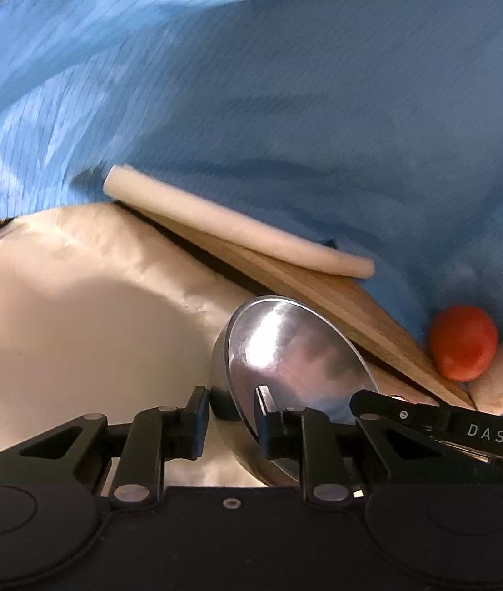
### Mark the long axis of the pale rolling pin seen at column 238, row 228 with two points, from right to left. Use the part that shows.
column 370, row 280 and column 103, row 184

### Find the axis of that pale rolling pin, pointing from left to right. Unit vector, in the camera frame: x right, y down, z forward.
[0.88, 0.26, 0.41]

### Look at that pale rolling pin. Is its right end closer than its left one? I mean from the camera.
No

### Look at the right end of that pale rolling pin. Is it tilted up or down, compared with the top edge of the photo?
Down

